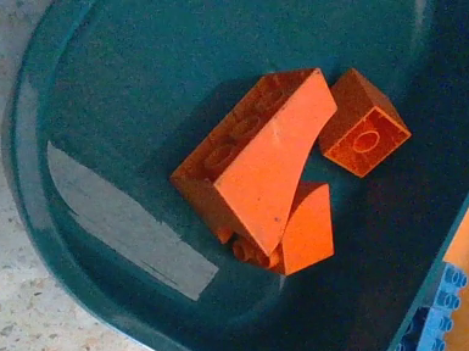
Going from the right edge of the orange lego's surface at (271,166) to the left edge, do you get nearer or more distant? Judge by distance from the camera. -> nearer
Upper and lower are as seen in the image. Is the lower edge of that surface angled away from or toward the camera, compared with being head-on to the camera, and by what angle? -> 4 degrees away
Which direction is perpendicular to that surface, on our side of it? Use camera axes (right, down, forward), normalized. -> (0.60, 0.06, -0.80)
